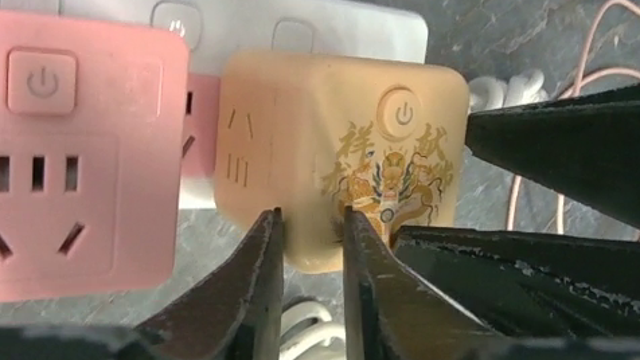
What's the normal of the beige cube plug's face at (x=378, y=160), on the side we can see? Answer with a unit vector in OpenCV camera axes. [0.49, 0.18, -0.85]
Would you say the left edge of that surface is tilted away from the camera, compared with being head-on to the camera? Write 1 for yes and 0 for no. 0
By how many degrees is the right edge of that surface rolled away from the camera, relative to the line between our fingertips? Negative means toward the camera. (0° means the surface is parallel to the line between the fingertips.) 29
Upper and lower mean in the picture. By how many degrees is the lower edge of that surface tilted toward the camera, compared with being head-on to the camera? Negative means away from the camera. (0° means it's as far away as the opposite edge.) -11
